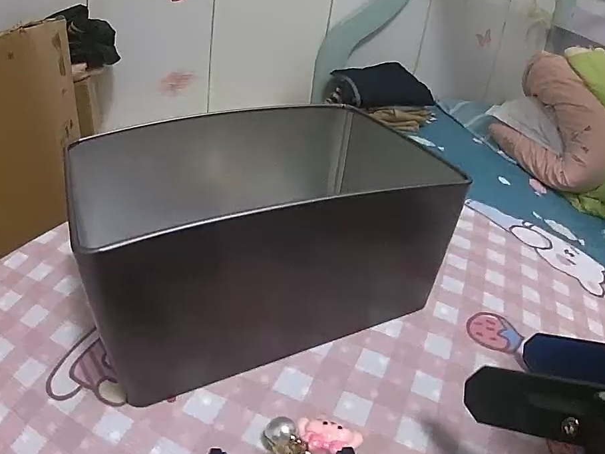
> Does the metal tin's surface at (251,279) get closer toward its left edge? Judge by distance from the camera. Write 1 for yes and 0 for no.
1
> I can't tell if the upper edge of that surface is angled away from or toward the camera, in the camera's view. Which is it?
toward
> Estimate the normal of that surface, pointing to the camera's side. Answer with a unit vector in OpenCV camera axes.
[0.48, 0.50, -0.71]
